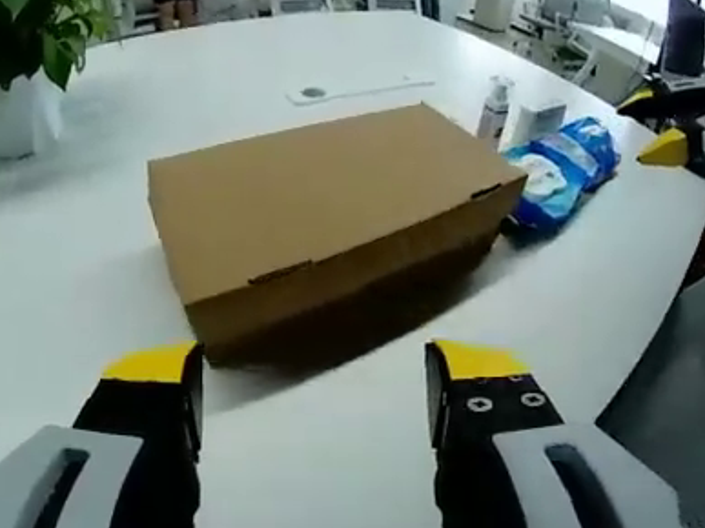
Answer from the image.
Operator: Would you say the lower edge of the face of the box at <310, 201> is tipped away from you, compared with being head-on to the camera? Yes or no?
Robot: no
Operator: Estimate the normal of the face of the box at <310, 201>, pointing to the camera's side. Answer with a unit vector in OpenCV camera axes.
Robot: (0.09, -0.65, -0.76)
